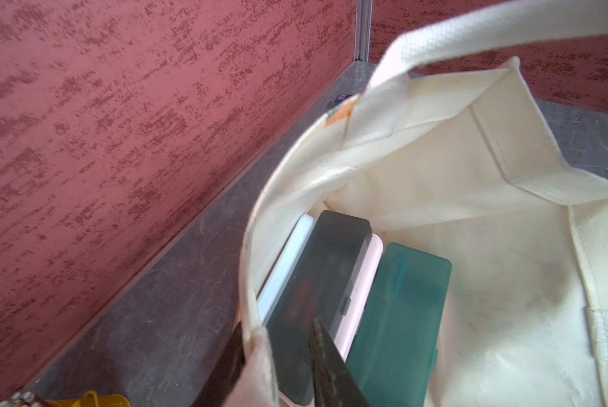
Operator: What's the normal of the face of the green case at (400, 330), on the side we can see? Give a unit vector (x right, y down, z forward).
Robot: x=-0.09, y=-0.52, z=-0.85
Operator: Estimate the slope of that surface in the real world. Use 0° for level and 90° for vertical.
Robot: 3 deg
